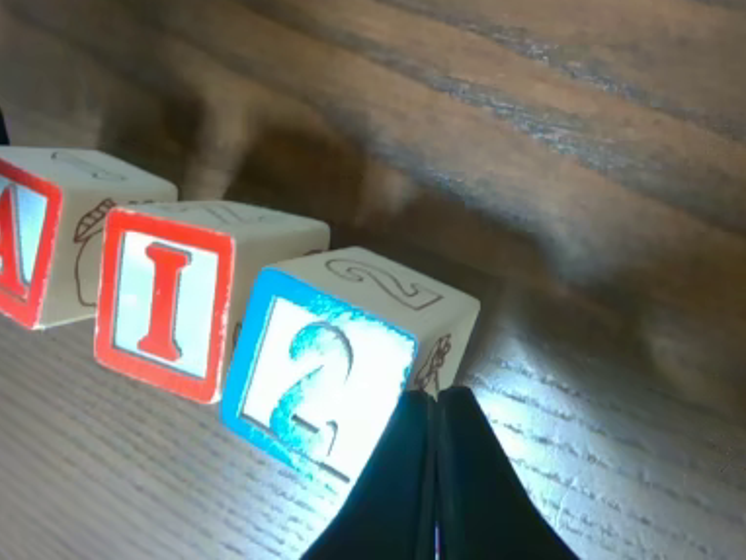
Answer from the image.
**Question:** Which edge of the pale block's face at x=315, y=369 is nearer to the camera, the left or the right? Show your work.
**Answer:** Normal (right, down, forward): x=-0.45, y=0.12, z=-0.88
Result: the right edge

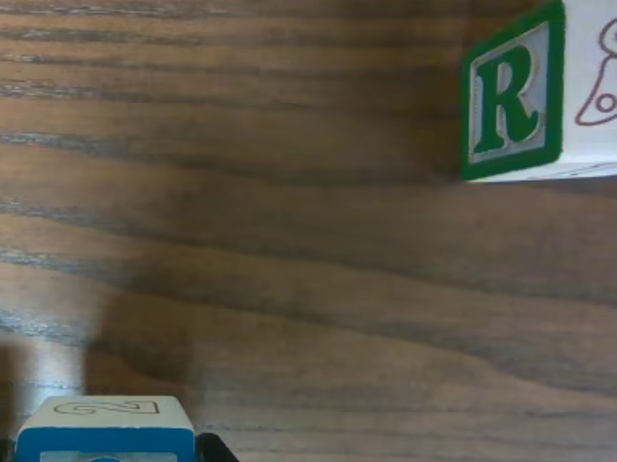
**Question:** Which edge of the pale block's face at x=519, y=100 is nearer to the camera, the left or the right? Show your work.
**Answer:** Normal (right, down, forward): x=-0.95, y=0.02, z=-0.30
Result: the right edge

